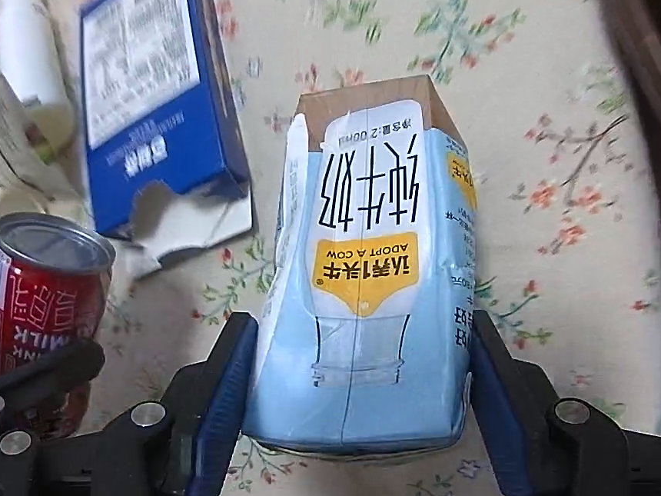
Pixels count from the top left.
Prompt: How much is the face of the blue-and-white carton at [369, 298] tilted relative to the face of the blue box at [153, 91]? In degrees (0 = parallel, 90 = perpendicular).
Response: 29°.

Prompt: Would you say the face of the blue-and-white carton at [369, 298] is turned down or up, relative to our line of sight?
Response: Up.

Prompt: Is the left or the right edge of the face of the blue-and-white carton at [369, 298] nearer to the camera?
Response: Right.

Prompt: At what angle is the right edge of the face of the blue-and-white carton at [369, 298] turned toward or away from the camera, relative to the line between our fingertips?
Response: Toward by 15°.

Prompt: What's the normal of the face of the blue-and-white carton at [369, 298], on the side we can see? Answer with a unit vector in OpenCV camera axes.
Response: (-0.30, -0.55, -0.78)

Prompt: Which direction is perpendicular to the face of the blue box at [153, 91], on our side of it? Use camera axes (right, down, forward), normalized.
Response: (-0.34, -0.07, -0.94)

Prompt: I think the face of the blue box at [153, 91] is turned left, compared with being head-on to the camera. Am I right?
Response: Yes.

